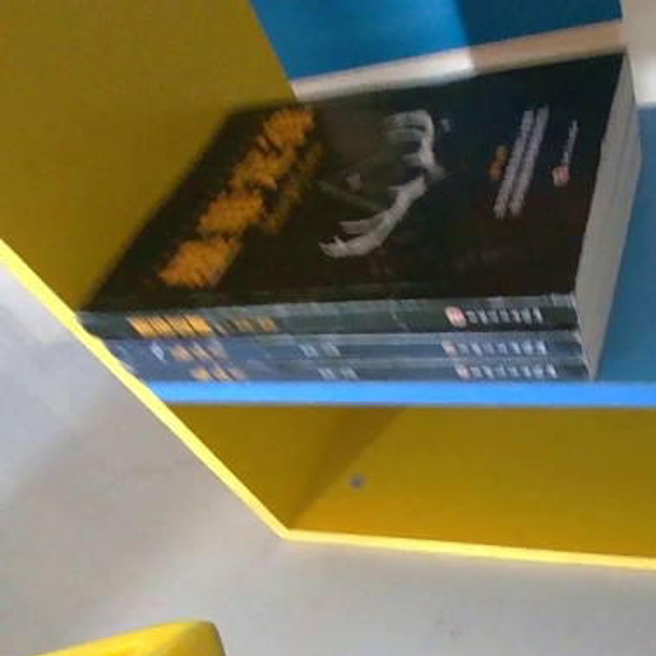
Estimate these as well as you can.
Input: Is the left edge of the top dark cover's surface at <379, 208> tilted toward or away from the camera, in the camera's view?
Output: Away.
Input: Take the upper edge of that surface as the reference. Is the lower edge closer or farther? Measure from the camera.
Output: Closer.
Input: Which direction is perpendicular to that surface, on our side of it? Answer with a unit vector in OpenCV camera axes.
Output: [-0.46, -0.65, -0.60]
